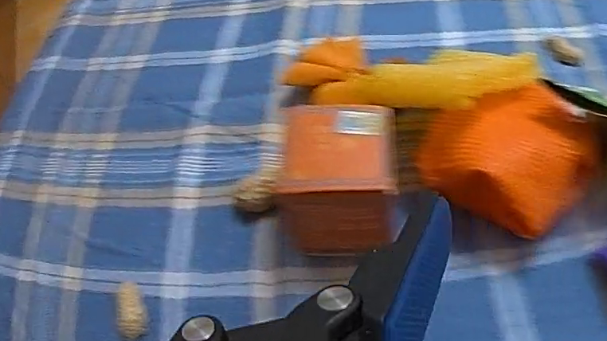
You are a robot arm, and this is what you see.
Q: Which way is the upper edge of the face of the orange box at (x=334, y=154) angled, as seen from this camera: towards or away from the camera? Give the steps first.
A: Normal (right, down, forward): x=-0.15, y=-0.60, z=-0.78
Result: Away from the camera
